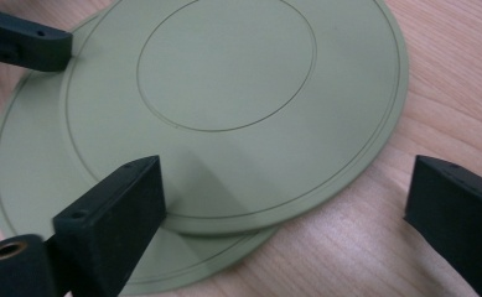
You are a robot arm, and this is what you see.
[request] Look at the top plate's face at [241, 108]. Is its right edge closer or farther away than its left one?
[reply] closer
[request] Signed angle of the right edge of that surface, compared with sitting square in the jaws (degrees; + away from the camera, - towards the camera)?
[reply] -5
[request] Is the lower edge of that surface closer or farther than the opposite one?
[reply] closer
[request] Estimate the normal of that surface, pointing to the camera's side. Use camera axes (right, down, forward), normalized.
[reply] x=-0.16, y=-0.36, z=-0.92
